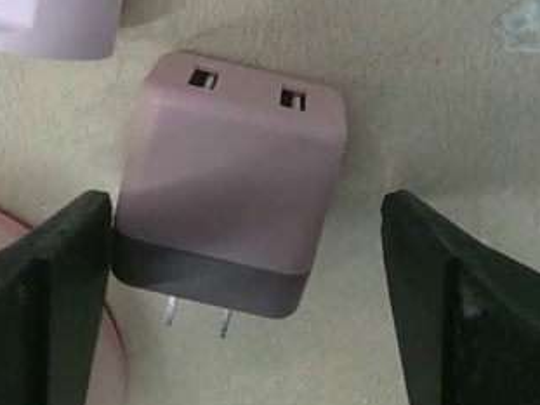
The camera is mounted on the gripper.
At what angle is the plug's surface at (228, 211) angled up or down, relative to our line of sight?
27 degrees down.
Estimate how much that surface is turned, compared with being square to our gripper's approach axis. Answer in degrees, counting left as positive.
3
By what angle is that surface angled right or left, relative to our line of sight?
5 degrees left.
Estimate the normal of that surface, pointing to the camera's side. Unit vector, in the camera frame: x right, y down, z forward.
(-0.03, 0.44, -0.90)
